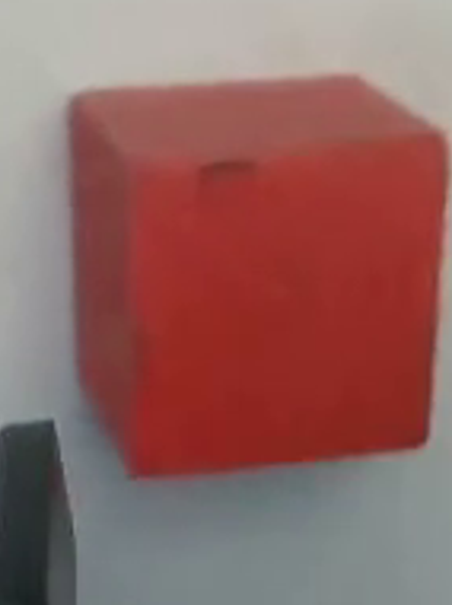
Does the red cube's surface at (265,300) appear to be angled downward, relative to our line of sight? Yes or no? Yes
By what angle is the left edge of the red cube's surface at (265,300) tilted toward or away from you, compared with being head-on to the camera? 17 degrees toward
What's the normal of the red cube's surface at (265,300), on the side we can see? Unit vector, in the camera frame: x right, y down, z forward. [0.26, 0.28, -0.92]
